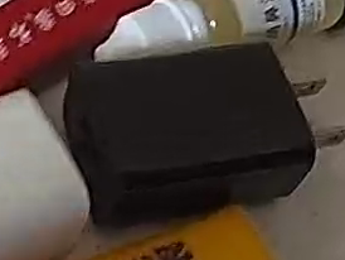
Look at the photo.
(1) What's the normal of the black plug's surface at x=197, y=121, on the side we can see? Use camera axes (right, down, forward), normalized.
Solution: (0.30, -0.56, -0.78)
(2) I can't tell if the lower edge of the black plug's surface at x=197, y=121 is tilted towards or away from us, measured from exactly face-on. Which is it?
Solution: towards
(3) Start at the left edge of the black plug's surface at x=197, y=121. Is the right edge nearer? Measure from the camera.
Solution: no
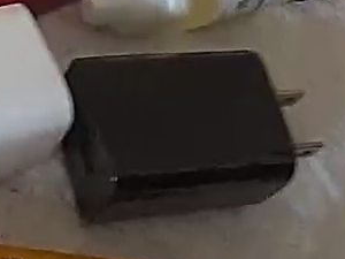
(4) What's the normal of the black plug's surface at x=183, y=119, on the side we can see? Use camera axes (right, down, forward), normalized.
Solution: (0.45, -0.37, -0.81)
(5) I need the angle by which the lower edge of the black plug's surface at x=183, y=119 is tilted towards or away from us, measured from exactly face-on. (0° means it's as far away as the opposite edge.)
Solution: towards by 25 degrees
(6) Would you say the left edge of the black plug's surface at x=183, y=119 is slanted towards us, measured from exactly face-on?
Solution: yes
